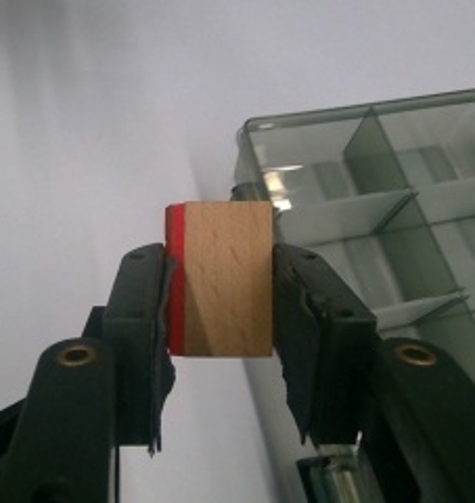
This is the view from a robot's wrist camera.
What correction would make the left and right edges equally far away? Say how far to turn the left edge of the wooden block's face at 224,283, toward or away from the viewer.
turn it 7 deg away from the viewer
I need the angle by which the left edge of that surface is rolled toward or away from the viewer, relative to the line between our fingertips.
1 deg toward the viewer
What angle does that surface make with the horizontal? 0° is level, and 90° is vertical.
28 deg
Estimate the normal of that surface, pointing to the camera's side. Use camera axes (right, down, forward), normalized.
x=0.15, y=0.06, z=-0.99
